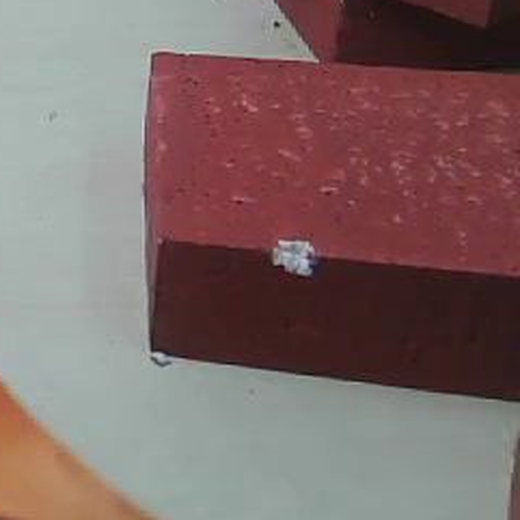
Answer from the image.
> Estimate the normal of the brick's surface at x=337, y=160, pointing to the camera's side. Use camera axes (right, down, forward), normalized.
x=0.16, y=-0.76, z=-0.63
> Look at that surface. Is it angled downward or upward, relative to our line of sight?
Up
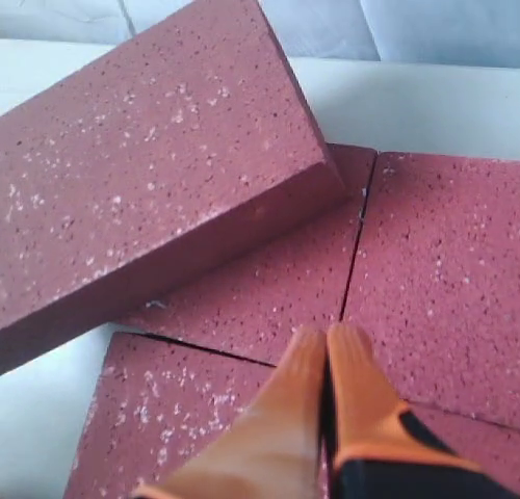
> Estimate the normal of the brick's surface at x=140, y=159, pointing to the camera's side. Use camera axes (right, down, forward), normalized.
x=-0.41, y=-0.25, z=-0.87
